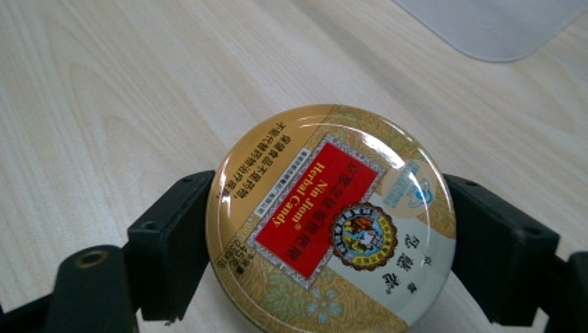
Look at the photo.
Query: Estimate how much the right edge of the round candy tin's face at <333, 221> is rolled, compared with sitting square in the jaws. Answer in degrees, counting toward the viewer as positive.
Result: 3
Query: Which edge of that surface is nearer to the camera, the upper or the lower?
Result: The lower edge
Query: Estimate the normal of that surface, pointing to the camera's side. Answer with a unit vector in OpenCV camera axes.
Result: x=-0.04, y=-0.35, z=-0.94
